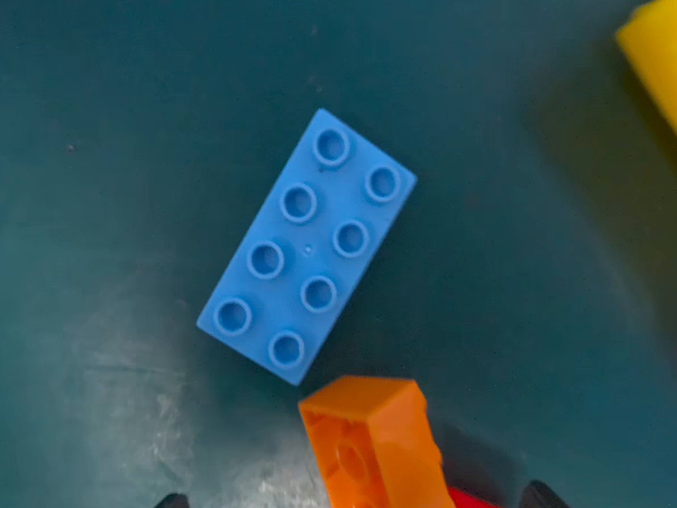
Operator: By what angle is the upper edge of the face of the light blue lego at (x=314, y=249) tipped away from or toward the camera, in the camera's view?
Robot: 0°
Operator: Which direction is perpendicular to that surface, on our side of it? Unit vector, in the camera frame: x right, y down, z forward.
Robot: (0.11, 0.01, -0.99)
